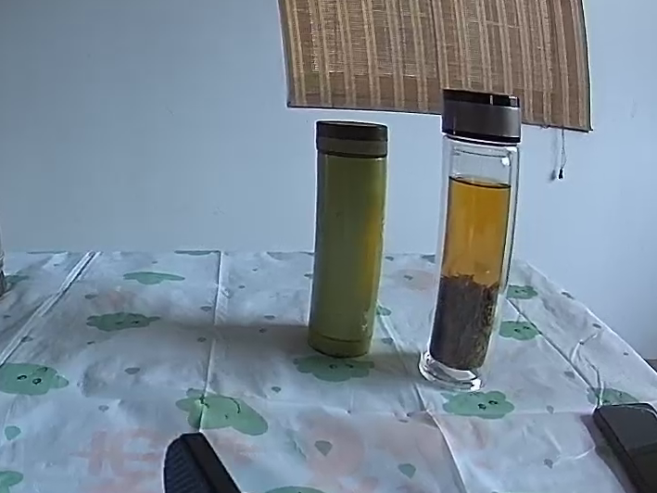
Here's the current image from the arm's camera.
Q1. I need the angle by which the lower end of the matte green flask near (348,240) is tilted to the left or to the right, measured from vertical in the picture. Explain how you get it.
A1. Ends: lower (335,357); upper (352,122)
Result: Left by 4°

